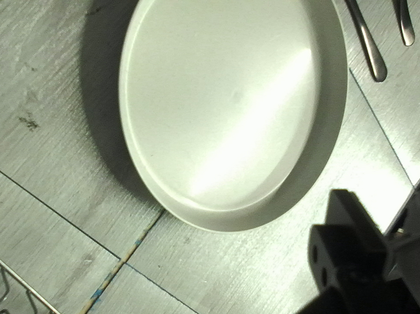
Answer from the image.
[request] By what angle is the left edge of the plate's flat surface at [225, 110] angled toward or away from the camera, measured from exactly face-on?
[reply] 36° toward
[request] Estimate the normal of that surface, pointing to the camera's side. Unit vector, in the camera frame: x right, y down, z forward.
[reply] [0.56, 0.12, -0.82]
